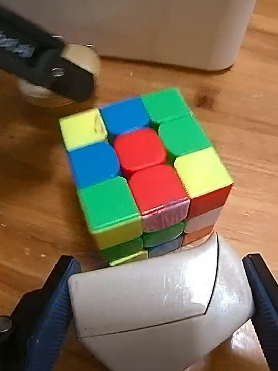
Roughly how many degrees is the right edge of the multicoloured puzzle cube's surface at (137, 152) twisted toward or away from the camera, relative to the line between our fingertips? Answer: 1 degree away from the camera
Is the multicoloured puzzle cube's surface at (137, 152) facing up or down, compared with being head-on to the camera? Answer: up
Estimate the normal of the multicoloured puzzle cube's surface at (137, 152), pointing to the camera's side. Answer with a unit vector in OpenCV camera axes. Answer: x=-0.04, y=-0.51, z=-0.86
